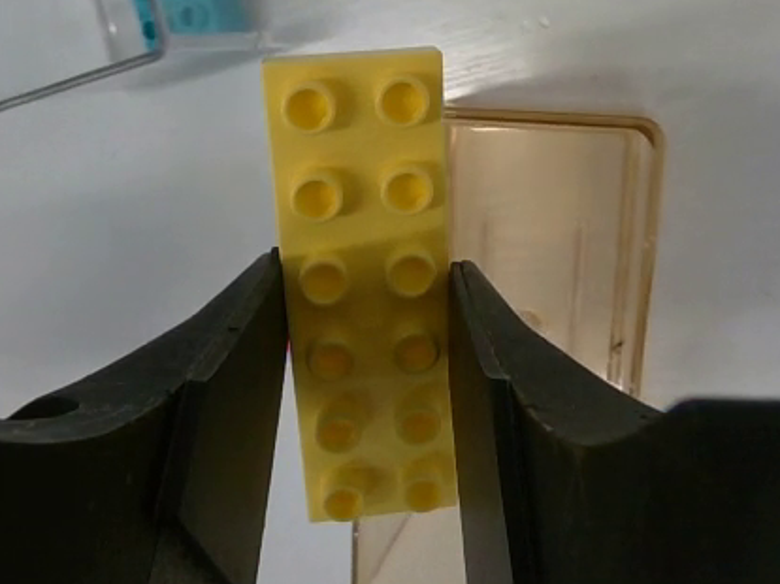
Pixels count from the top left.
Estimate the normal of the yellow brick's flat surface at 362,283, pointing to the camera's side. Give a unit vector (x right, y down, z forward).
[0.04, 0.35, -0.94]
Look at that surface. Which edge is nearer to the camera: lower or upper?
Upper.
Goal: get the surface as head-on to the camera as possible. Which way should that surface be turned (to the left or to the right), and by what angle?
Turn it 1° left.
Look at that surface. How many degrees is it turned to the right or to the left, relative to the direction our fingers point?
4° right.
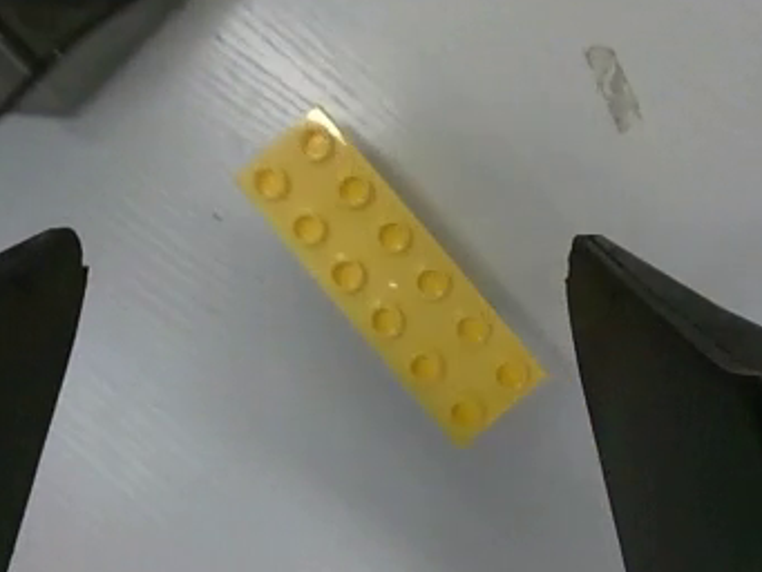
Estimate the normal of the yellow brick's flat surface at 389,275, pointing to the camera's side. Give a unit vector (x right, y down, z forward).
[-0.03, 0.15, -0.99]
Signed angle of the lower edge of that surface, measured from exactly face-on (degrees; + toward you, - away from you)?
-8
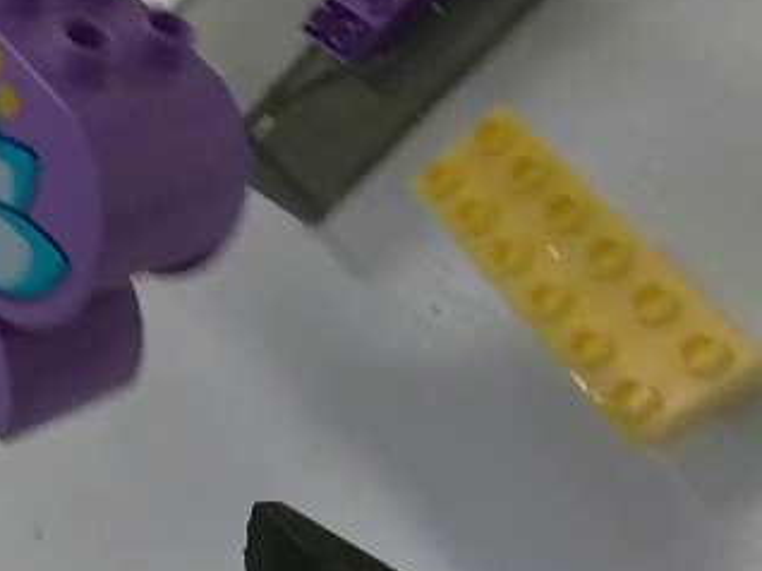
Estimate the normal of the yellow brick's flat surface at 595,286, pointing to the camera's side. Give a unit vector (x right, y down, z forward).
[-0.44, -0.34, -0.83]
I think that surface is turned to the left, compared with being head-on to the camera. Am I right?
Yes.
